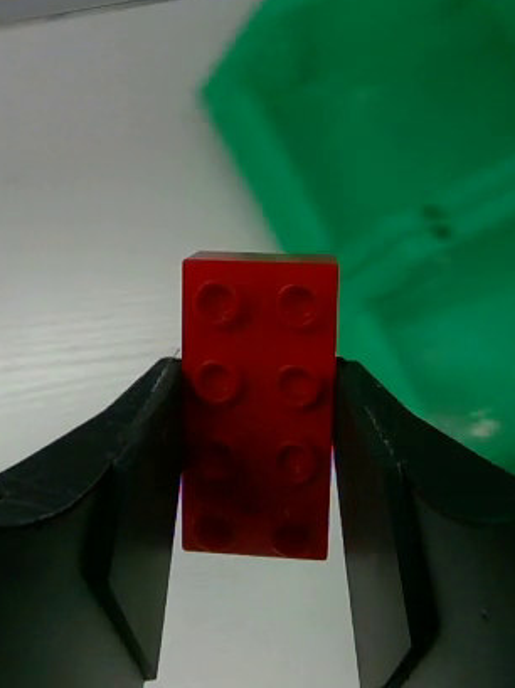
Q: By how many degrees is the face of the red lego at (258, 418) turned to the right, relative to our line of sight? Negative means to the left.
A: -6
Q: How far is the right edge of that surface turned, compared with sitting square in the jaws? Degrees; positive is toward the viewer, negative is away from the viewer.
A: 5
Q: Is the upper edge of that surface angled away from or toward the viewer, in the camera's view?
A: toward
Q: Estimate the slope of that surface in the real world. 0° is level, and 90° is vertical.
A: 17 degrees
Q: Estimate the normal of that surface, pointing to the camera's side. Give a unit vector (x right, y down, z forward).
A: x=-0.11, y=0.17, z=-0.98
